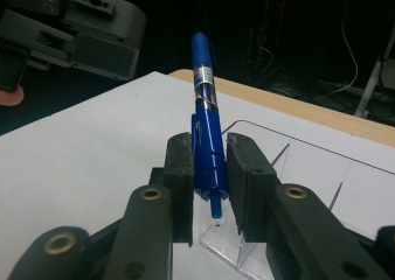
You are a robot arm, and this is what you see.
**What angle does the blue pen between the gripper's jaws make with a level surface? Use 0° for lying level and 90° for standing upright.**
17°

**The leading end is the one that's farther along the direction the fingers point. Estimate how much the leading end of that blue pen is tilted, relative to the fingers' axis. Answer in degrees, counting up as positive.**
35

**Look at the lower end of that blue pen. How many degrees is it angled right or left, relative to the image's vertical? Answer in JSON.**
{"direction": "right", "degrees": 4}

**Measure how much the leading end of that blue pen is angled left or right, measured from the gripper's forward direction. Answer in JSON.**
{"direction": "left", "degrees": 1}

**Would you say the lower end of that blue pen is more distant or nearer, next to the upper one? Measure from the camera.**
nearer

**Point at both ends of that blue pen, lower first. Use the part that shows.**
(214, 224) and (199, 32)

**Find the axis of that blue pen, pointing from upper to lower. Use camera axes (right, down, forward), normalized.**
x=0.04, y=0.80, z=-0.60

